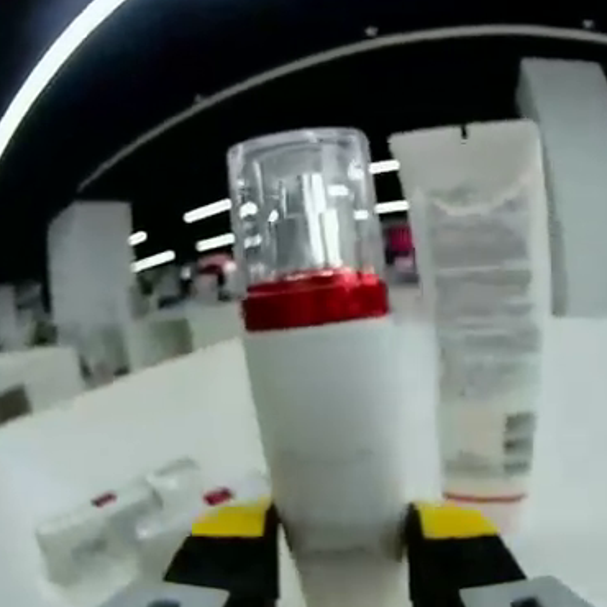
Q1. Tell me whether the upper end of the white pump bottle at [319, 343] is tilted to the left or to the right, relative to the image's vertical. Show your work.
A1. Ends: upper [289, 131]; lower [356, 554]
Result: Left

